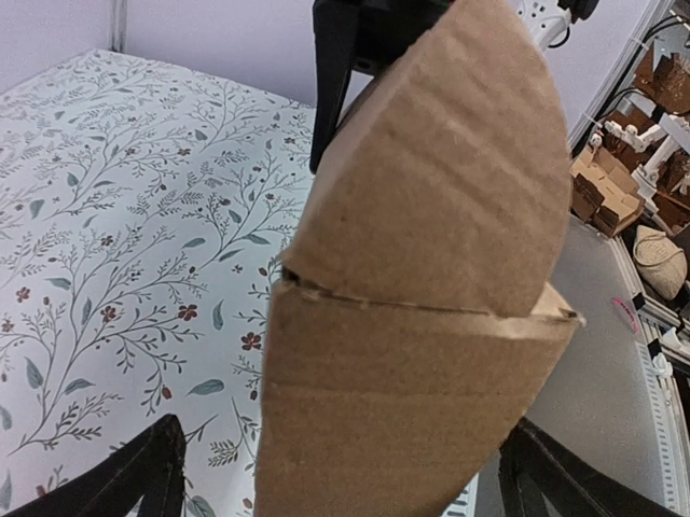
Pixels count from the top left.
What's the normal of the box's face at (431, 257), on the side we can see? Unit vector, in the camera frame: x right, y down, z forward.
(0.07, 0.31, -0.95)
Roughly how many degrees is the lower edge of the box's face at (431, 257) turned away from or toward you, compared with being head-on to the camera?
19° away
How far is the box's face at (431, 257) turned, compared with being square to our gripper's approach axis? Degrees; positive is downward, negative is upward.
-8
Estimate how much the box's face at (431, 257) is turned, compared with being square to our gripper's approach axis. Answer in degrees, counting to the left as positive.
-4
